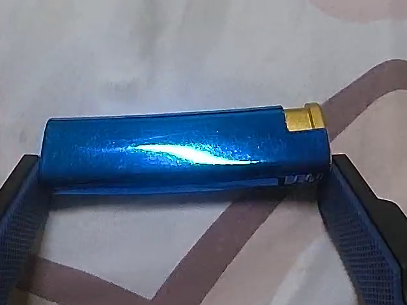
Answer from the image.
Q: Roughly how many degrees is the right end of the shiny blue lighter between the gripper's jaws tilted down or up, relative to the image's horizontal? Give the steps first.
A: Ends: right [329, 142]; left [37, 157]
Result: Up by 3°
